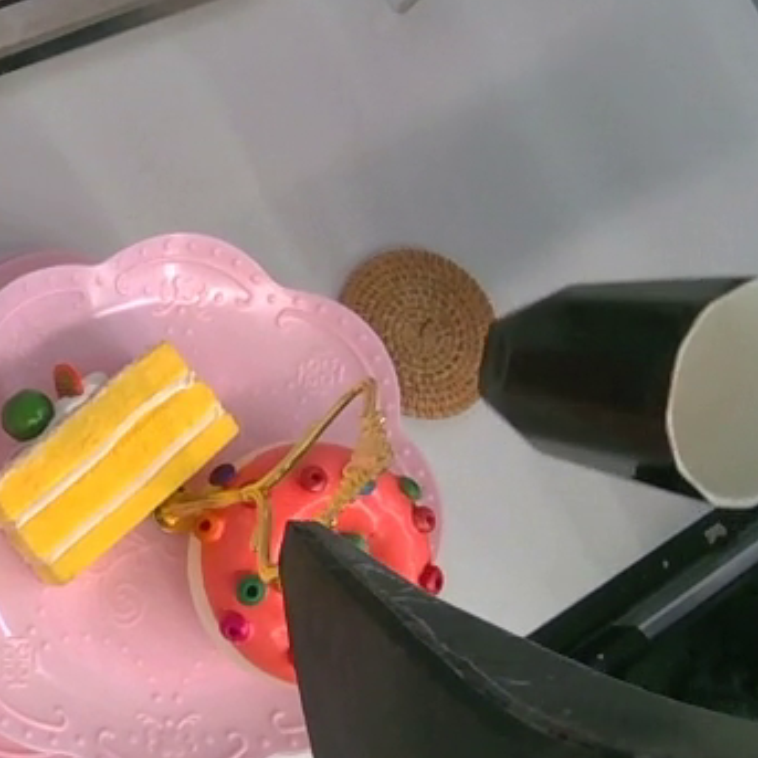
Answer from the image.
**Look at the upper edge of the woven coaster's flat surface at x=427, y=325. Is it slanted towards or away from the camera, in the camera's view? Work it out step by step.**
Normal (right, down, forward): x=0.49, y=-0.22, z=-0.84
Result: Away from the camera.

